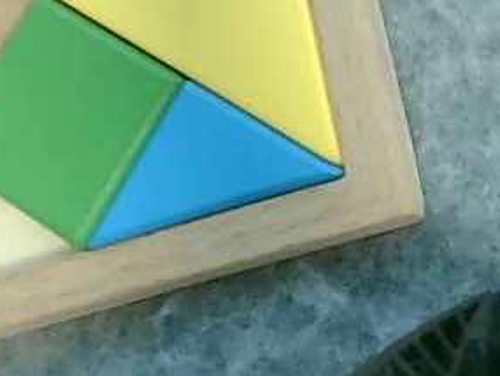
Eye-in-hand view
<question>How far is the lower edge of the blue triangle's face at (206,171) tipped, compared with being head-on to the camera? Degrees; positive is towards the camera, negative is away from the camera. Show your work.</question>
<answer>Normal (right, down, forward): x=-0.47, y=-0.09, z=-0.88
Result: 7</answer>
